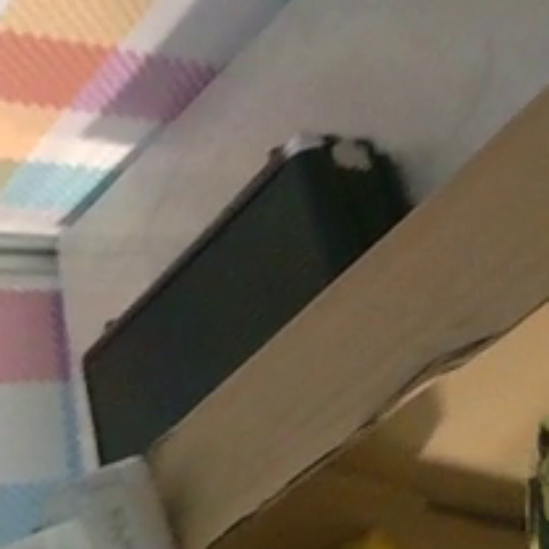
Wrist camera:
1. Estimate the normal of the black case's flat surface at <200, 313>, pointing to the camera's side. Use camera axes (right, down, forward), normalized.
(-0.82, -0.01, -0.57)
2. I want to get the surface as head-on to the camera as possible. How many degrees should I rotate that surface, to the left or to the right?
turn it right by 59 deg
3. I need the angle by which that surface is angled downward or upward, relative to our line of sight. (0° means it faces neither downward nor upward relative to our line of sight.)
down by 1 deg
